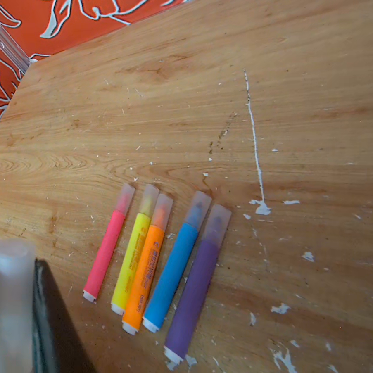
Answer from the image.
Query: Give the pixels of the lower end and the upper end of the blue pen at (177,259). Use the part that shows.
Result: (149,330) and (205,193)
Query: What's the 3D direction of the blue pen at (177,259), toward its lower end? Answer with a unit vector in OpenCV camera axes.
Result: [-0.38, 0.85, -0.36]
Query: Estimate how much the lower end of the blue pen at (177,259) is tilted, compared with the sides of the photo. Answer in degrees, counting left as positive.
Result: 22
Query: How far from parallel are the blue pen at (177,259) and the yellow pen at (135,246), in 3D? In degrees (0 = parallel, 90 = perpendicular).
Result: 10 deg
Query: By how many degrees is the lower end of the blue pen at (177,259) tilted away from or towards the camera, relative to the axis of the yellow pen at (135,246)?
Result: 5 deg away
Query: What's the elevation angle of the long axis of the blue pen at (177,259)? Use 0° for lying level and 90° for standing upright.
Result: 0 deg
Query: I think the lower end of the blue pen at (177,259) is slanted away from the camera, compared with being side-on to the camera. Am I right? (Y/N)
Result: N
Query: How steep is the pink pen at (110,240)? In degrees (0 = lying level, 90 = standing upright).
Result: 1 deg
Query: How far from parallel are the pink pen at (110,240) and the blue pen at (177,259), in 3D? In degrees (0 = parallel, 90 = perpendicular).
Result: 6 deg
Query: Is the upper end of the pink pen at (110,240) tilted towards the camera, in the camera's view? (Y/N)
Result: N
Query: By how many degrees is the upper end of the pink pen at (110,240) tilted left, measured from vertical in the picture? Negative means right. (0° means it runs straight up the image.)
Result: -20
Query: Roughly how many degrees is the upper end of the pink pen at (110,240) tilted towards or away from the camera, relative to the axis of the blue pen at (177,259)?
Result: 3 deg away
